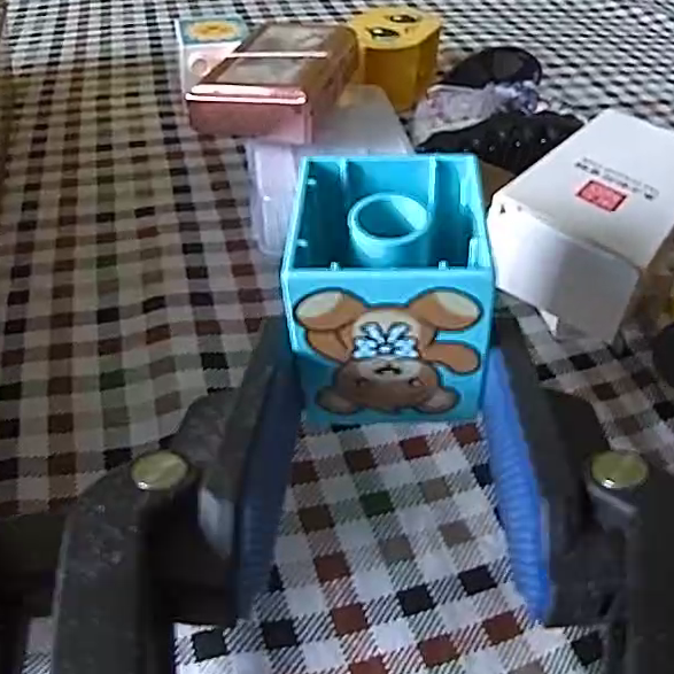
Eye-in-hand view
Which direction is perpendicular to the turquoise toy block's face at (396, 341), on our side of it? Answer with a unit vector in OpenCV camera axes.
(-0.06, 0.71, -0.70)
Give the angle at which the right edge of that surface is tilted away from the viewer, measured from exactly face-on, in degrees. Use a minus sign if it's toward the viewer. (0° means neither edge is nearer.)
0
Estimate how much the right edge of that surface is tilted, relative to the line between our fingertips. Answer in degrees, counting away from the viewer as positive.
-1
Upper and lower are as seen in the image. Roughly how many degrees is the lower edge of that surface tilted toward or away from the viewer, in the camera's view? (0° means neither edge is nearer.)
46° away from the viewer
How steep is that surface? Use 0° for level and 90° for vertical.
90°
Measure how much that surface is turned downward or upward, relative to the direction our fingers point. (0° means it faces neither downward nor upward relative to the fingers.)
16° downward
